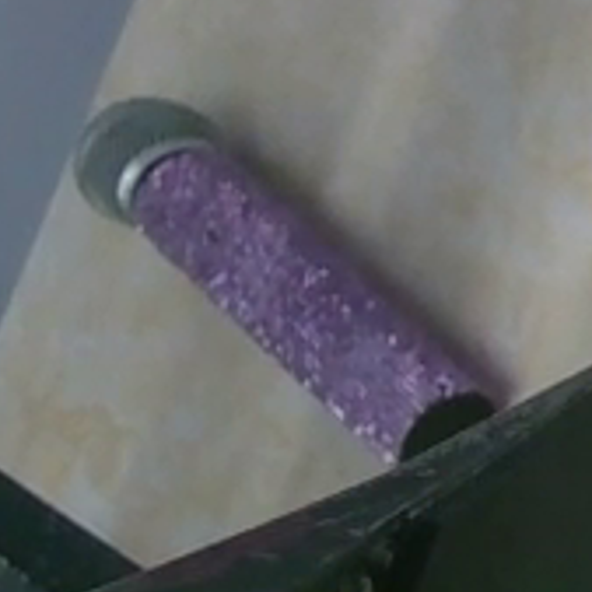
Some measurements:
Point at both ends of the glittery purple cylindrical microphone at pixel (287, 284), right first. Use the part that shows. (458, 444) and (102, 110)
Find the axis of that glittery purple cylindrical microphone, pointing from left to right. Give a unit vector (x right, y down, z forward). x=0.45, y=0.48, z=-0.75
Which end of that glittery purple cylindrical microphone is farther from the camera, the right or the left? left
